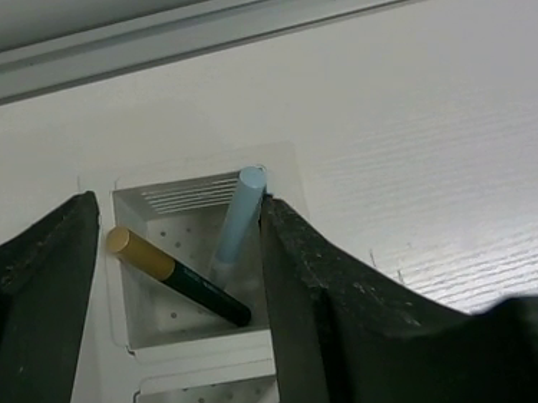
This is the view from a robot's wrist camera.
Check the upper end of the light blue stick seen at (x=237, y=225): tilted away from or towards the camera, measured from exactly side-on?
Towards.

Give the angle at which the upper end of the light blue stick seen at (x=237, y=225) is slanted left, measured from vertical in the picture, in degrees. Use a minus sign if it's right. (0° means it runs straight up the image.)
-20

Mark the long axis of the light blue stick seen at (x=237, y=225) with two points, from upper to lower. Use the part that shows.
(x=258, y=167) and (x=215, y=285)

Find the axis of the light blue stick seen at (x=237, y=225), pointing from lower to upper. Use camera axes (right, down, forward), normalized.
(0.26, -0.63, -0.74)

